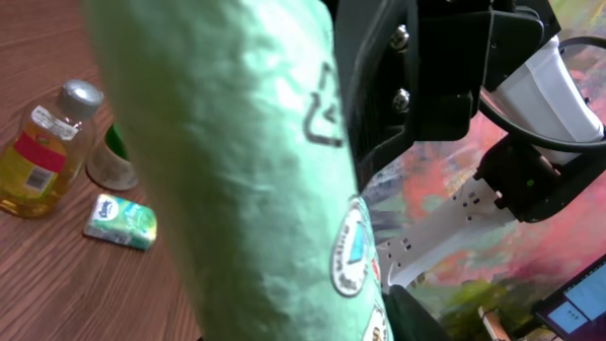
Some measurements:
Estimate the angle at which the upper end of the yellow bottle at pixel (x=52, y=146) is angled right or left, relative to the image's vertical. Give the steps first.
Ends: upper (x=82, y=80); lower (x=21, y=216)
Result: 24 degrees right
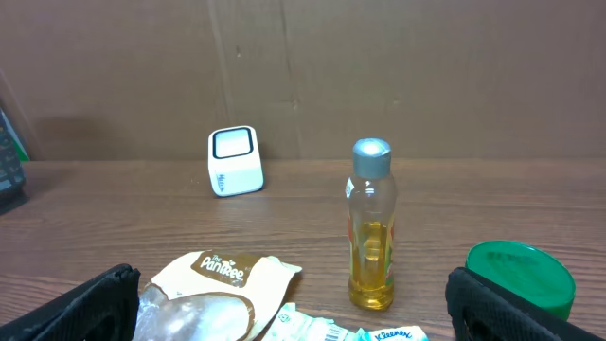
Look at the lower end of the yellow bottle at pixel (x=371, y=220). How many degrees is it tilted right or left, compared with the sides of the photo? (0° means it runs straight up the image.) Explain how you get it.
Ends: lower (x=370, y=308); upper (x=371, y=138)
Result: 0 degrees
